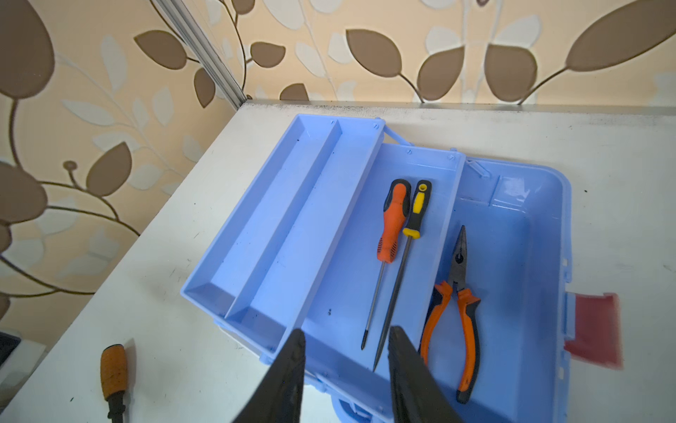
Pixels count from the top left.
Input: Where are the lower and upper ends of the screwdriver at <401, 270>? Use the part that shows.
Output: <373, 371> and <426, 180>
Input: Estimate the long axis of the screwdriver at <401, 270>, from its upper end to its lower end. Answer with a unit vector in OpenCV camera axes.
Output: [-0.37, 0.88, -0.30]
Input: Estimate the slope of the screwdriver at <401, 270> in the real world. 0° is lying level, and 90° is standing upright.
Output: 5 degrees
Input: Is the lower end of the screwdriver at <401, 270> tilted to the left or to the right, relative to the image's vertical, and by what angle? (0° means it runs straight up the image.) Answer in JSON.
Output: {"direction": "left", "degrees": 15}
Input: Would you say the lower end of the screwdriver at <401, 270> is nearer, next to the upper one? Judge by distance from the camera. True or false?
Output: True
